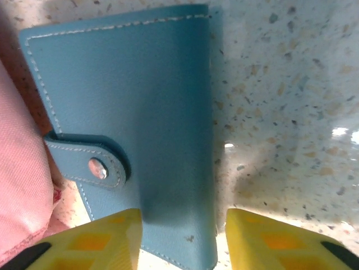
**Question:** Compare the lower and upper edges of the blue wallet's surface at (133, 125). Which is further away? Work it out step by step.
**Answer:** Normal (right, down, forward): (-0.39, 0.45, -0.81)
Result: The lower edge.

